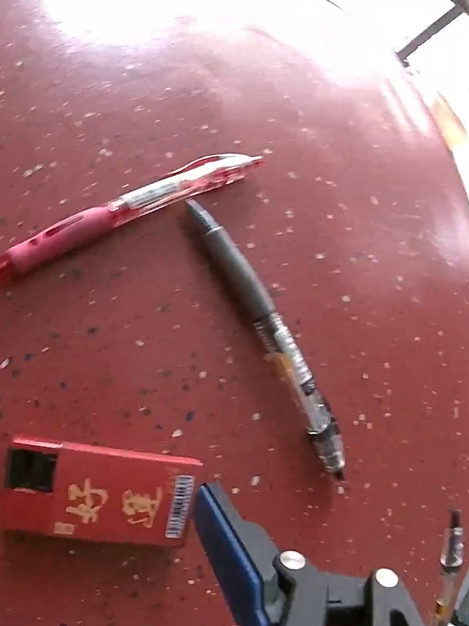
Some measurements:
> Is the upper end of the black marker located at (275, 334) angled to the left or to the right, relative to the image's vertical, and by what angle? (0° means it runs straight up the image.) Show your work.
Ends: upper (185, 201); lower (342, 479)
Result: 29 degrees left
